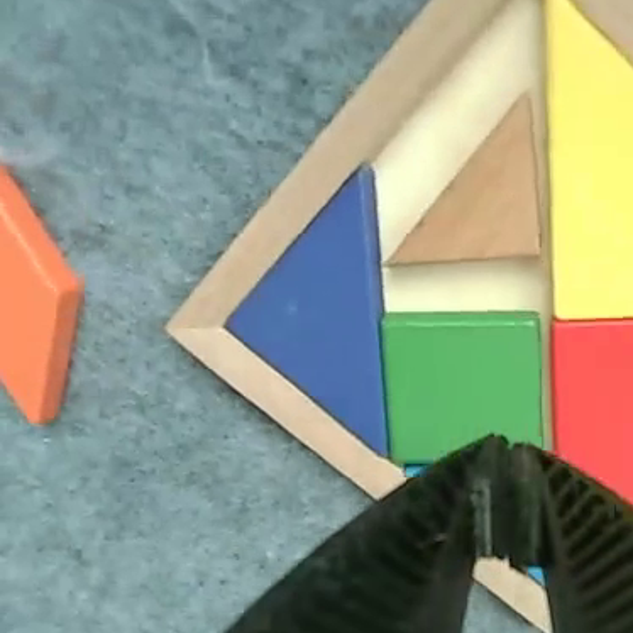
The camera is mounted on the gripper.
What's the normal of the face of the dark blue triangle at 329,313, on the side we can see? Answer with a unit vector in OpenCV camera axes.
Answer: [-0.33, 0.26, -0.91]
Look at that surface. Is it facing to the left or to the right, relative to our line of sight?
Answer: to the left
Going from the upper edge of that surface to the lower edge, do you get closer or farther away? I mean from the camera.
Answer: farther away
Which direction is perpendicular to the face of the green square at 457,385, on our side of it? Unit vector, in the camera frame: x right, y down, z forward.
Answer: [-0.34, 0.27, -0.90]
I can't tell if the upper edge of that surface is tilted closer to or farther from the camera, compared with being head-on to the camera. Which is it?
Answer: closer to the camera
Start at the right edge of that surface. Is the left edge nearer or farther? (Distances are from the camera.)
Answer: farther
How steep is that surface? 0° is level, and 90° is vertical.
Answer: 2°
